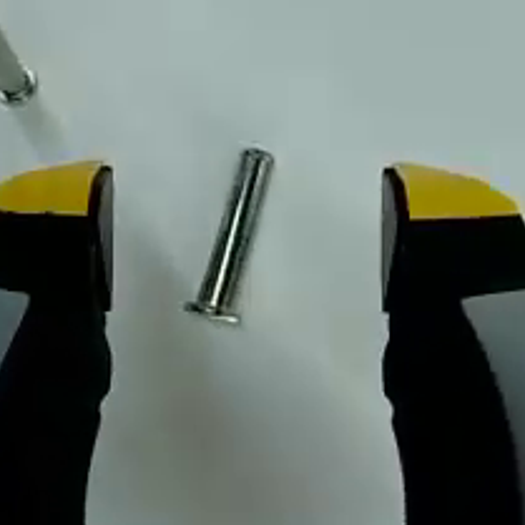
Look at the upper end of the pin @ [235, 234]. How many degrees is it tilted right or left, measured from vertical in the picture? 17 degrees right.
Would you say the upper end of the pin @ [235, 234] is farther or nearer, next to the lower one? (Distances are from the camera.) Farther.
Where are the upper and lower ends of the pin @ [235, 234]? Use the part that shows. [260, 148] and [208, 319]
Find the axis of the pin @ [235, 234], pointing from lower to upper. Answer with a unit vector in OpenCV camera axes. (0.24, -0.95, 0.17)
